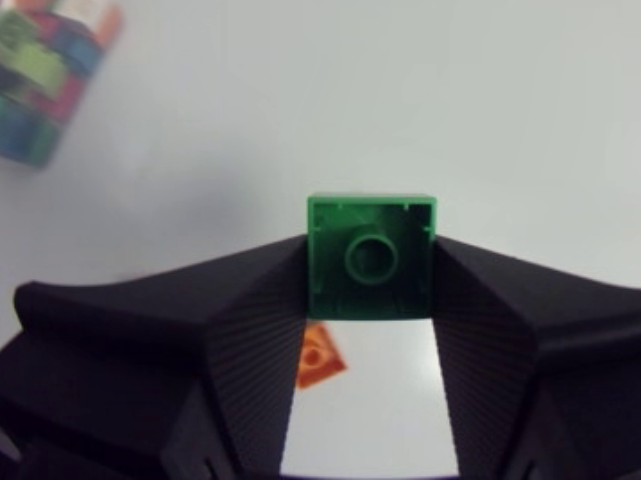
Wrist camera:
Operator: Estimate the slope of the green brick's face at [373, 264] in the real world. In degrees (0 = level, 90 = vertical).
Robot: 14°
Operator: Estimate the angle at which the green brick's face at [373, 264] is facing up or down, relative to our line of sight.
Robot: down by 12°
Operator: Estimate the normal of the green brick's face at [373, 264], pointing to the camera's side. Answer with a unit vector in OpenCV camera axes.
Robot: (-0.11, 0.15, -0.98)
